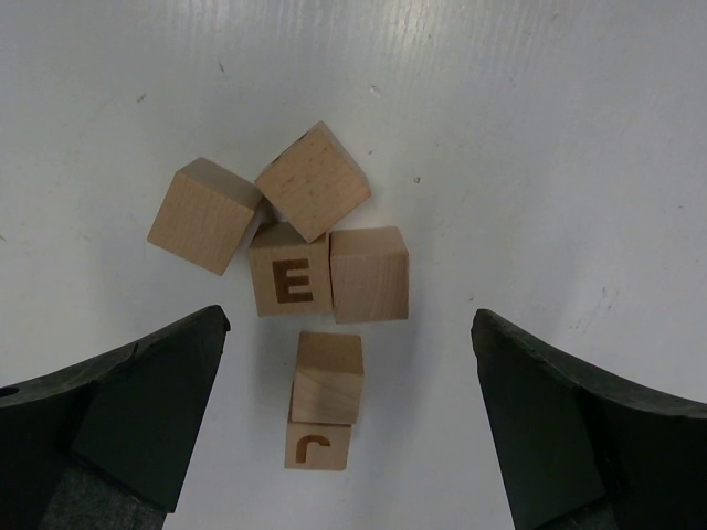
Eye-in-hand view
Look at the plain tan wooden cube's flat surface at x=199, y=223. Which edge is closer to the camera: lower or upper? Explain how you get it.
Normal (right, down, forward): (0.07, 0.41, -0.91)
Result: the upper edge

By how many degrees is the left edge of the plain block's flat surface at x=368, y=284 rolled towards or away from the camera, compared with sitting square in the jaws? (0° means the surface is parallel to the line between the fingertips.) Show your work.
Normal (right, down, forward): (0.07, 0.40, -0.92)
Line between the fingertips: (1.00, 0.00, -0.03)
Result: towards the camera by 6°

